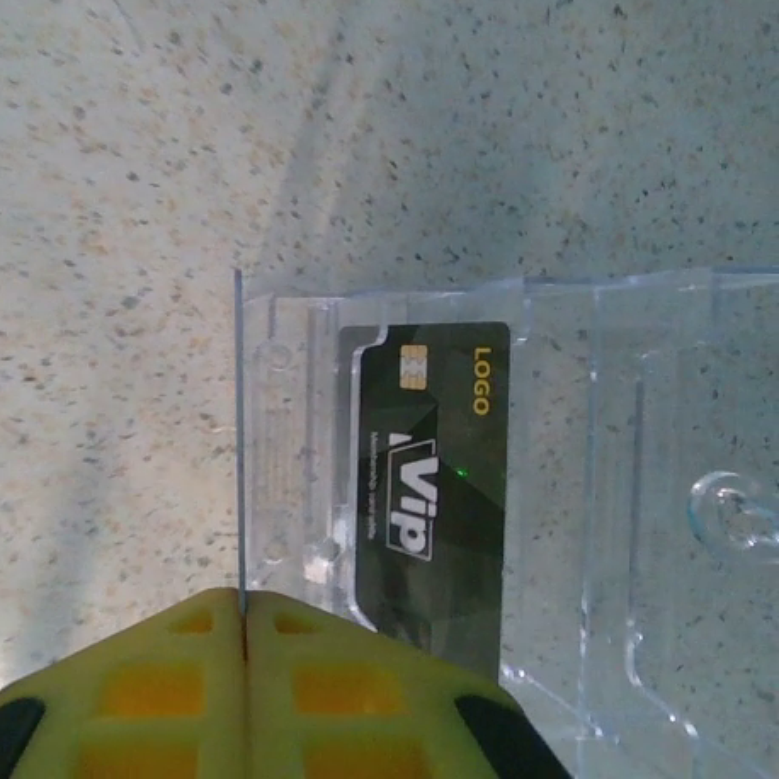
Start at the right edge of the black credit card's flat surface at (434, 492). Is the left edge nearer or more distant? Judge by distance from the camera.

more distant

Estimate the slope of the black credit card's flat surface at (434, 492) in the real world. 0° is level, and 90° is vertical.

60°

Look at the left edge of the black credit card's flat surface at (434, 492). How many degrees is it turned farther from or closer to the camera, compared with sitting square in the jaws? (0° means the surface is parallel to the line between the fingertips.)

56° farther

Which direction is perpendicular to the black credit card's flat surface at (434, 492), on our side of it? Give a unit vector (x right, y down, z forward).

(-0.69, 0.03, -0.72)

